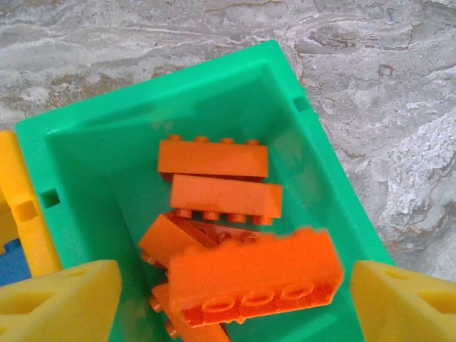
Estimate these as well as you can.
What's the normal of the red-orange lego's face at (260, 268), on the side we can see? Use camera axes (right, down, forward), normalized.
x=-0.03, y=-0.52, z=-0.85

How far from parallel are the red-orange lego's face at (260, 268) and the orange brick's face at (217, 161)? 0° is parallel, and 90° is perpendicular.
22°

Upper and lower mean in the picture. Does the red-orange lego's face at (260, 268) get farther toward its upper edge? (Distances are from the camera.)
yes

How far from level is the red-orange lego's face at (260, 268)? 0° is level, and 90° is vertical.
21°

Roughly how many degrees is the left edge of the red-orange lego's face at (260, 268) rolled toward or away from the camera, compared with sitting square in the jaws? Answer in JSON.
{"direction": "none", "degrees": 0}

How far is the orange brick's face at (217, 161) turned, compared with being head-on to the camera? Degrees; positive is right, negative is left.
5

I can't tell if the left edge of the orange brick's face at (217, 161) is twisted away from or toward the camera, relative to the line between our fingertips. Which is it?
toward

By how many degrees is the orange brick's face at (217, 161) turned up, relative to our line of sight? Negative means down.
13

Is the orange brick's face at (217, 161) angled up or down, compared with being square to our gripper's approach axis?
up

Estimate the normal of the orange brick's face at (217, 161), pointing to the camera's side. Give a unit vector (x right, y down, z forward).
x=0.13, y=-0.20, z=-0.97

